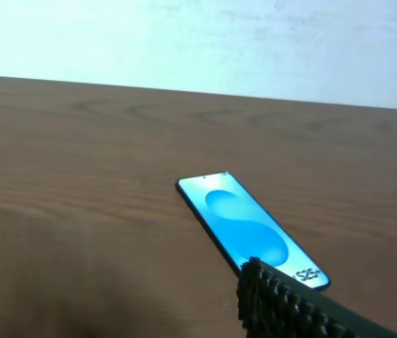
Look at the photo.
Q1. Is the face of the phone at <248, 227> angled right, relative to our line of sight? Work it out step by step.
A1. Normal (right, down, forward): [0.23, -0.78, -0.58]
Result: yes

